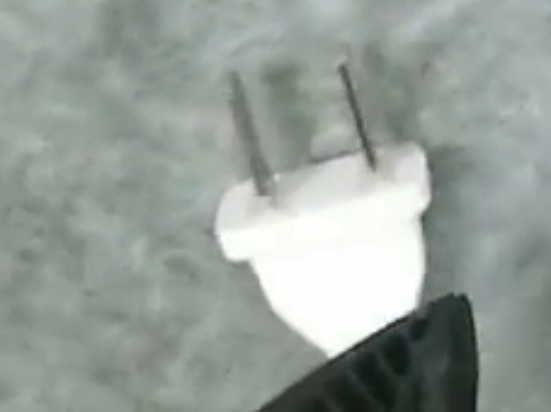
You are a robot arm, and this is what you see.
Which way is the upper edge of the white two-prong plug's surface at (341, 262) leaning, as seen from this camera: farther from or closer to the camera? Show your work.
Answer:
Normal (right, down, forward): x=-0.03, y=0.49, z=-0.87
Result: closer
